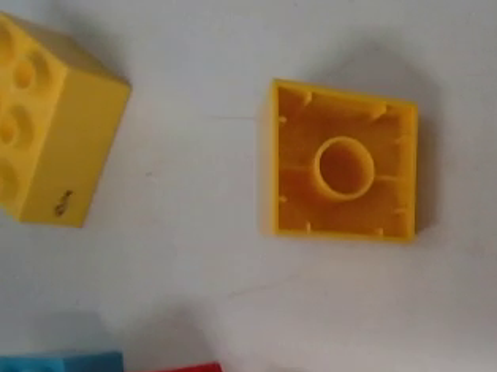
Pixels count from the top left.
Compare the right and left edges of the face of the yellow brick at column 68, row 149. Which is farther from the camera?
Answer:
the right edge
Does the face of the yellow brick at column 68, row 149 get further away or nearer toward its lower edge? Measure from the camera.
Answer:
further away
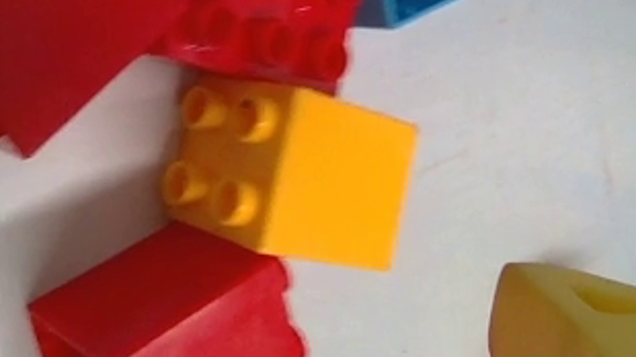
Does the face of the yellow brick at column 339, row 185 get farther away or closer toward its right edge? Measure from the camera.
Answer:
farther away
